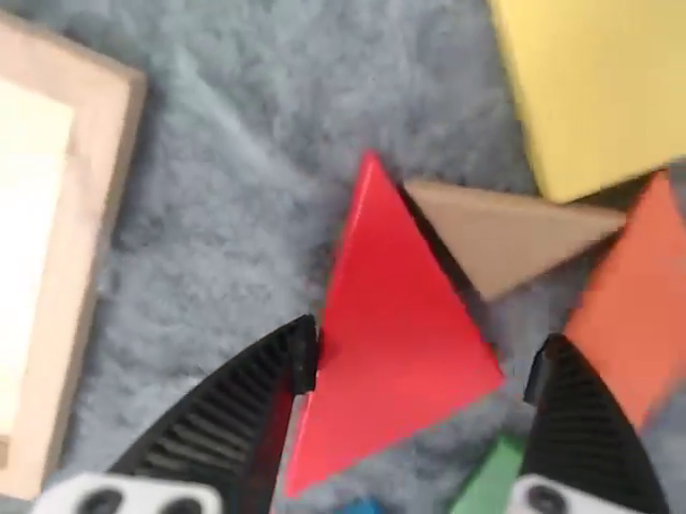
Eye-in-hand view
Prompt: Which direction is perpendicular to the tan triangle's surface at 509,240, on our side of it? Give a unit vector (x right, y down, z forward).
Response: x=-0.12, y=0.56, z=-0.82

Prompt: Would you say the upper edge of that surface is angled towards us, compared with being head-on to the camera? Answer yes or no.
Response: yes

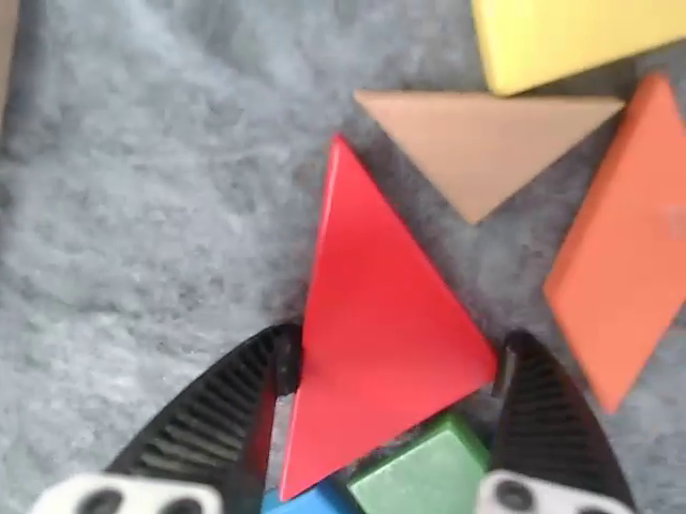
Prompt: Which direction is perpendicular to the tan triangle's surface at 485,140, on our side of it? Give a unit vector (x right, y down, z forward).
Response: x=-0.01, y=0.44, z=-0.90

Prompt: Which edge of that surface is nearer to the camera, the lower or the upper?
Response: the upper edge

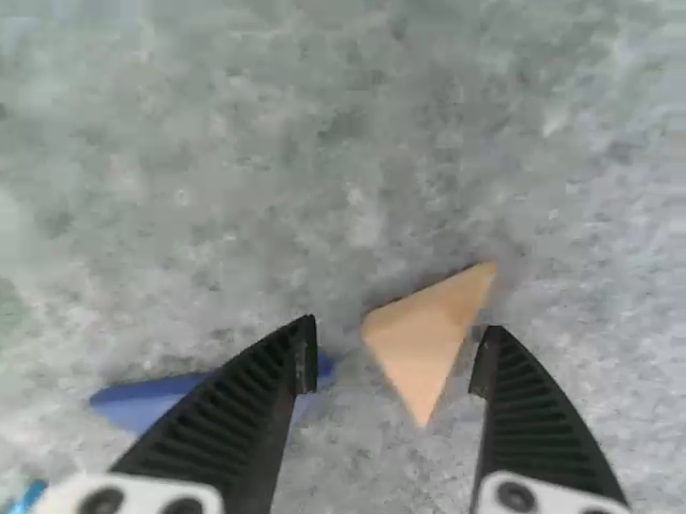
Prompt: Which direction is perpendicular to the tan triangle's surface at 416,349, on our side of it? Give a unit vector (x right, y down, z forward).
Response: x=-0.04, y=0.33, z=-0.94

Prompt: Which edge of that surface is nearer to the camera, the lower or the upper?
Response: the upper edge

